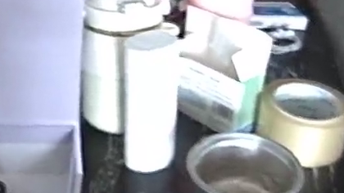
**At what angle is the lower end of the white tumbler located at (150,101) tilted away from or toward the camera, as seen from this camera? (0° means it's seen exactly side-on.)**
31° away from the camera.

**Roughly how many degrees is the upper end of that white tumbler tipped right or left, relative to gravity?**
2° left.

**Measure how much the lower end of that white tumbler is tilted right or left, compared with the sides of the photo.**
1° left.

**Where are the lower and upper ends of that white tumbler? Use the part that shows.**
(149,172) and (151,30)

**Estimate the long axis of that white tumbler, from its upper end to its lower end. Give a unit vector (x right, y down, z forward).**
(-0.04, 0.87, 0.50)

